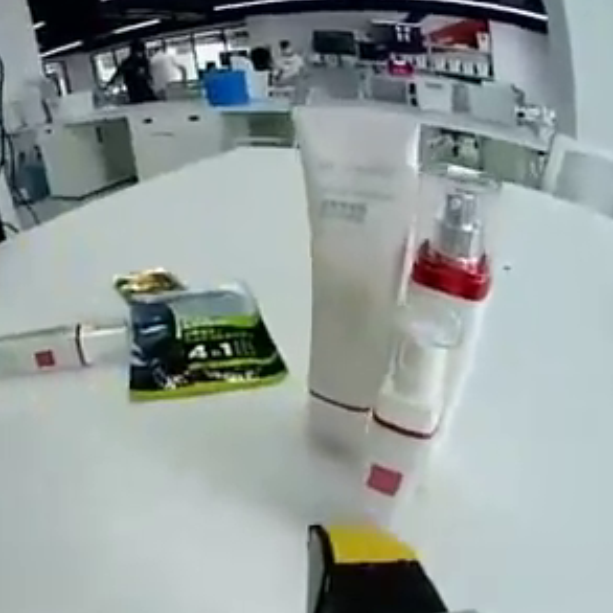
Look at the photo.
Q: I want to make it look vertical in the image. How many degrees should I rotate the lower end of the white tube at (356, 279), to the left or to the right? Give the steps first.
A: Ends: lower (328, 449); upper (356, 107)
Result: turn it to the right by 5 degrees
